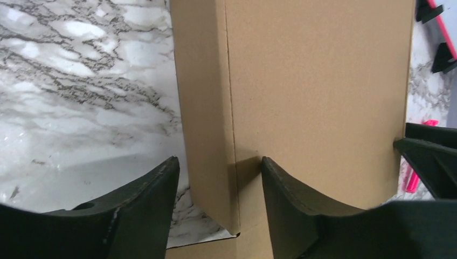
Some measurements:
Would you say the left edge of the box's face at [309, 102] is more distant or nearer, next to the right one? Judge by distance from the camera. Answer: Nearer
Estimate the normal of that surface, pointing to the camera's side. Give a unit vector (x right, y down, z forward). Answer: (0.55, 0.12, -0.83)
